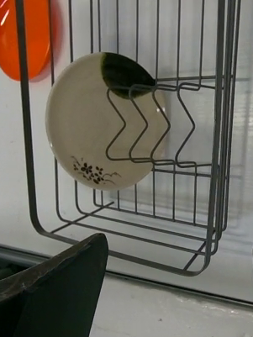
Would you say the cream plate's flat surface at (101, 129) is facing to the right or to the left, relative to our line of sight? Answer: To the right
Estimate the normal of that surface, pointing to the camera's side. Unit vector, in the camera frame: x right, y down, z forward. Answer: x=0.48, y=0.11, z=-0.87
